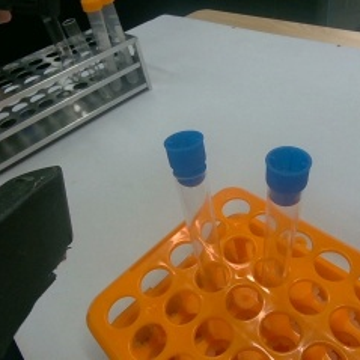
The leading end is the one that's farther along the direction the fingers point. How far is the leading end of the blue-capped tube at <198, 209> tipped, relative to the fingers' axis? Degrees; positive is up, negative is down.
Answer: -69
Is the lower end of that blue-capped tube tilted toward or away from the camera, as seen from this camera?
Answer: away from the camera
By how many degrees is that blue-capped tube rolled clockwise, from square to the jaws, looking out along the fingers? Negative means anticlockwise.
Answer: -9
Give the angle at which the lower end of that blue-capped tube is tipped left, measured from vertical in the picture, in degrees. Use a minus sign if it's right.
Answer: -12
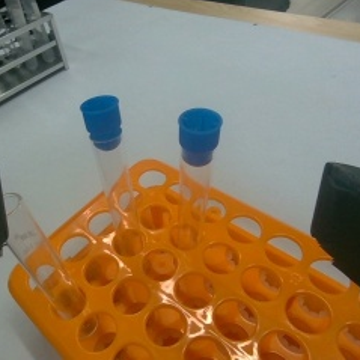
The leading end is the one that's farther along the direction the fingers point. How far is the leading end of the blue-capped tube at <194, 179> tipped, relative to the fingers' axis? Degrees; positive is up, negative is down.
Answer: -59
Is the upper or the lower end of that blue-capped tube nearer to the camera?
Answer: the upper end
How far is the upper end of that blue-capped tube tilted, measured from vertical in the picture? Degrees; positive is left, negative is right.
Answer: -5
